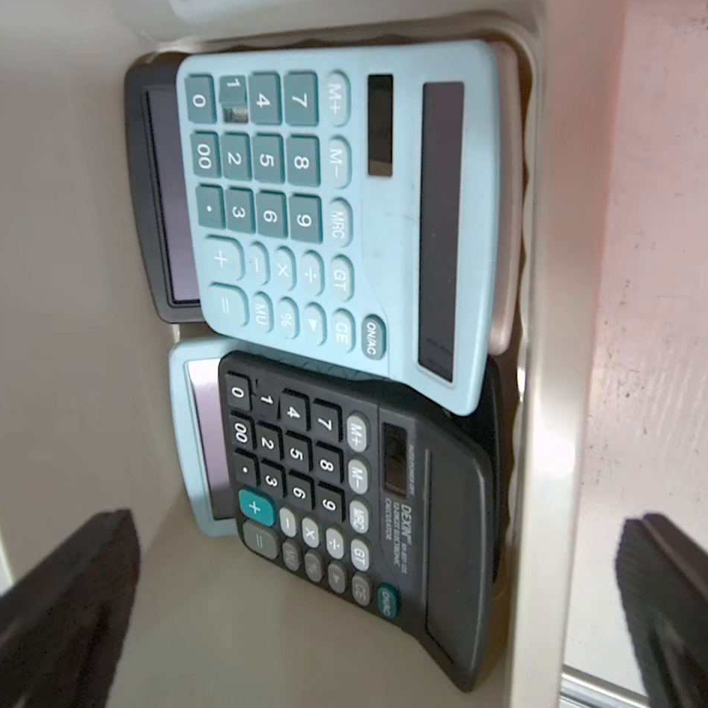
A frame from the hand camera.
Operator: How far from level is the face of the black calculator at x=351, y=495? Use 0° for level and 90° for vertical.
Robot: 8°
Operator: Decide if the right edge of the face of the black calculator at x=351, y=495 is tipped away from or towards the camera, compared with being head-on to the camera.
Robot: towards
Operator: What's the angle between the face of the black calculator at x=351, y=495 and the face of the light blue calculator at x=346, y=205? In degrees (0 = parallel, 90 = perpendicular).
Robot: 2°
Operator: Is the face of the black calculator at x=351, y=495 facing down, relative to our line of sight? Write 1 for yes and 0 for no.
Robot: 1
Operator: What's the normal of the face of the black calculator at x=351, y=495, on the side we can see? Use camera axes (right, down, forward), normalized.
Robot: x=-0.49, y=0.40, z=-0.77
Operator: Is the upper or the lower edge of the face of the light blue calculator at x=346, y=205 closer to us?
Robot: upper
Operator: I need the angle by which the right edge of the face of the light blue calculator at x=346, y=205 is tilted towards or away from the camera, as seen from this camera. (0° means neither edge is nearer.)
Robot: towards by 30°
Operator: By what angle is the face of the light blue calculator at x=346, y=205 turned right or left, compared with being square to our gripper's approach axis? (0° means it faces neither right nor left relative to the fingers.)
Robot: left by 25°
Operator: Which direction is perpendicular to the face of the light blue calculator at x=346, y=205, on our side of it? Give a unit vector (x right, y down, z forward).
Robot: x=-0.47, y=0.43, z=-0.77
